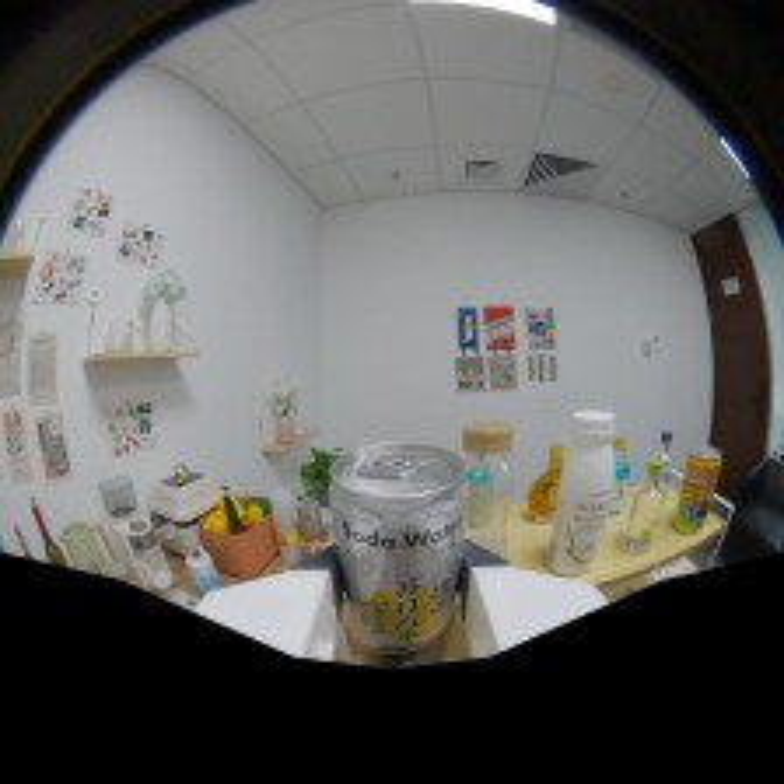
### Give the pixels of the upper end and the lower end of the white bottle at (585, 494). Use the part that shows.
(594, 411) and (565, 575)

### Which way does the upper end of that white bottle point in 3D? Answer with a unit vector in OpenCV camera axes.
(0.01, -1.00, -0.02)

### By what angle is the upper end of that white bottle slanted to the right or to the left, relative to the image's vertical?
10 degrees right

